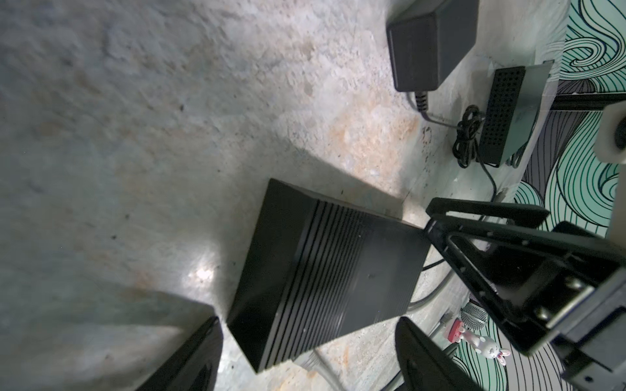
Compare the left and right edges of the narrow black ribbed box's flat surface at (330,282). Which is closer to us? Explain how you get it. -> Normal (right, down, forward): (0.64, 0.25, -0.72)
Result: Left
